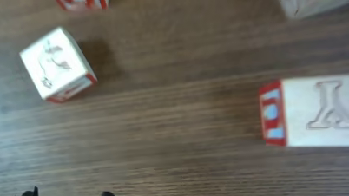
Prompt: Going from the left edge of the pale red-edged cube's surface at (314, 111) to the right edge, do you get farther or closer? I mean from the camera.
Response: Farther

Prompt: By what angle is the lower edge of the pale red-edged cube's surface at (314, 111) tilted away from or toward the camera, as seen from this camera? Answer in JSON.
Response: {"direction": "toward", "degrees": 1}

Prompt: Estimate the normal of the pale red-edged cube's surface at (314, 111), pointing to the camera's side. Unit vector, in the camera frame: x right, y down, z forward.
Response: x=0.07, y=-0.06, z=-1.00

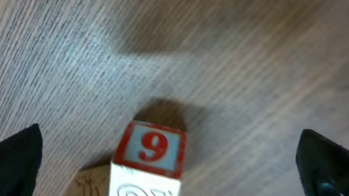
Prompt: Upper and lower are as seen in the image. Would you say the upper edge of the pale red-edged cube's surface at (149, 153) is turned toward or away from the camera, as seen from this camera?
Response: Away

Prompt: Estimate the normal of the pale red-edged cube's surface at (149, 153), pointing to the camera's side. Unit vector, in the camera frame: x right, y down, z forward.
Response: x=0.15, y=-0.80, z=-0.59

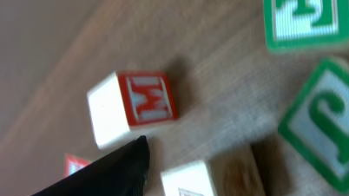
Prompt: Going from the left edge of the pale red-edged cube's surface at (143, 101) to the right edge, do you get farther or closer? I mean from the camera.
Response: Farther

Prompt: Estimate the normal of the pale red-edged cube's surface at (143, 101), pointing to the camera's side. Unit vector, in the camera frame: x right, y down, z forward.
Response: x=0.55, y=-0.34, z=-0.76

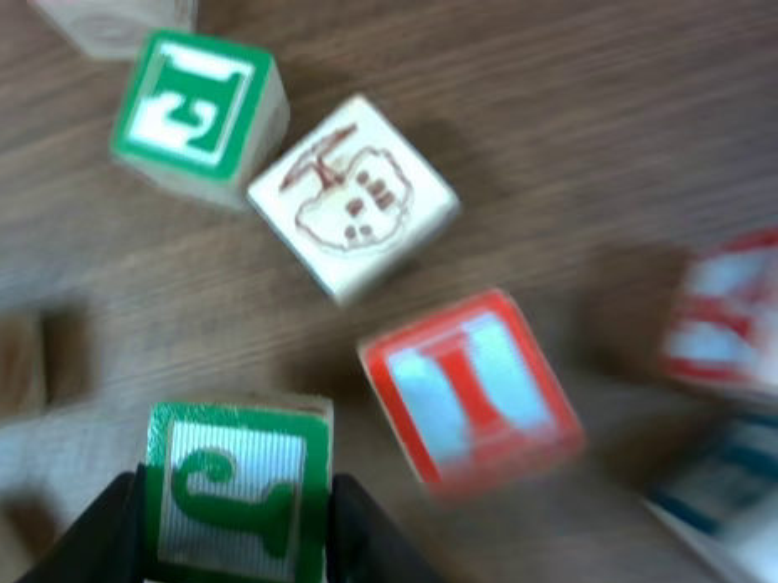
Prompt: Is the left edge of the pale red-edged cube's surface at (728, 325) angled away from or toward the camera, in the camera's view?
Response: Away

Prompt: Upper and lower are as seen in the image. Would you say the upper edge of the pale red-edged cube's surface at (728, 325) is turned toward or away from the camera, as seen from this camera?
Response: Away

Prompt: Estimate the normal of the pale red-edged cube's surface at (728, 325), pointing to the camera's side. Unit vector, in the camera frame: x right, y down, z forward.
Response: x=-0.97, y=-0.26, z=-0.04

